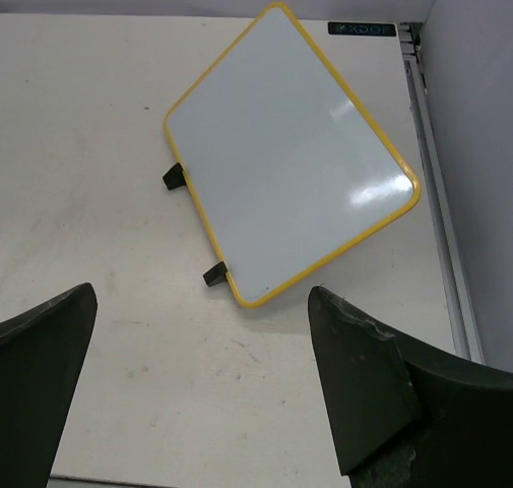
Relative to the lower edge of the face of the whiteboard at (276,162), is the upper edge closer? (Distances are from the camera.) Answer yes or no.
No
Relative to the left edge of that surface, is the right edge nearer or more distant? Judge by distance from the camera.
Nearer
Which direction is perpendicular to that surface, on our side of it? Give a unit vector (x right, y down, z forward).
x=-0.56, y=-0.13, z=-0.82
